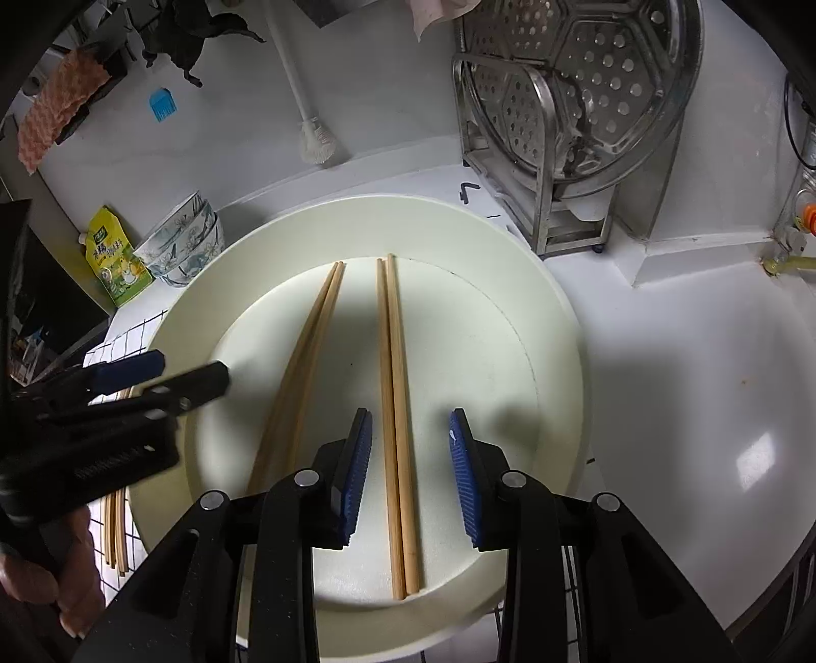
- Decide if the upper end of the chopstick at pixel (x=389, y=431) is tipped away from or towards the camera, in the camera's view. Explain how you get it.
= Ends: upper (x=382, y=259); lower (x=401, y=599)
Axis, lower to upper (right, down, forward): x=-0.07, y=-0.81, z=0.58
Result: Away
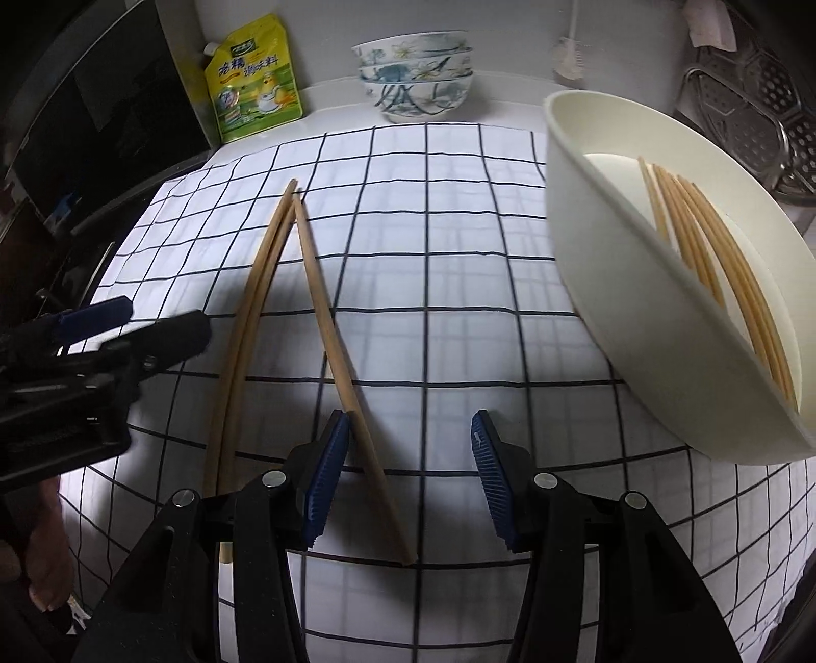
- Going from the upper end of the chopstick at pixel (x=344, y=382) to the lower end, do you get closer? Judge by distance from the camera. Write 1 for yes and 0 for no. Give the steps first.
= Ends: lower (x=410, y=564); upper (x=297, y=193)
Axis, upper to lower (right, down, forward): x=0.35, y=0.79, z=-0.50
Result: 1
